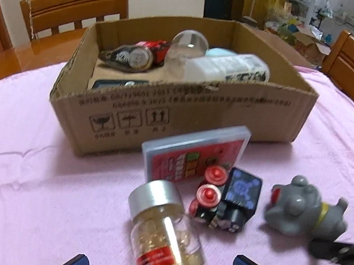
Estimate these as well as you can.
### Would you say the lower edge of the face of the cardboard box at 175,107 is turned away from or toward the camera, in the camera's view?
Away

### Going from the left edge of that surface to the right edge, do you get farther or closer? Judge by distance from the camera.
Farther

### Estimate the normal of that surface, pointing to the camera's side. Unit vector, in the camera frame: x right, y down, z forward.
[0.15, 0.69, -0.71]

